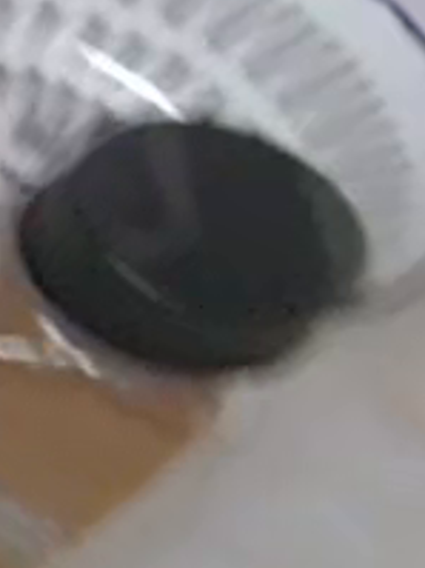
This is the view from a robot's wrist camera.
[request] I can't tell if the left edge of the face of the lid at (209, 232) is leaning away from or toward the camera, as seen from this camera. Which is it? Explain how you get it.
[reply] Normal (right, down, forward): [0.35, -0.51, -0.78]
Result: toward the camera
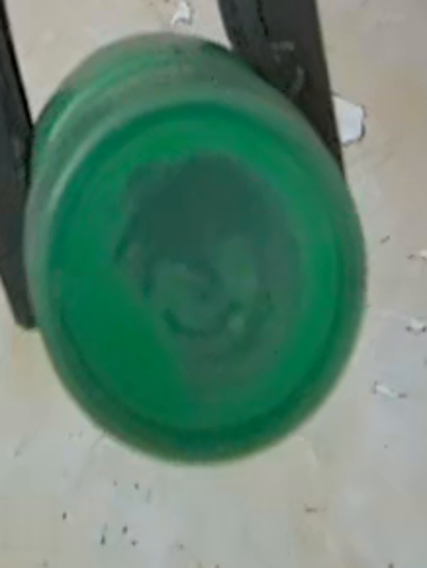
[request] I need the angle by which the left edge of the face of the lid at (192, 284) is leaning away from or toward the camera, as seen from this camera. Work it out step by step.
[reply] Normal (right, down, forward): [0.12, 0.24, -0.96]
Result: toward the camera by 6°
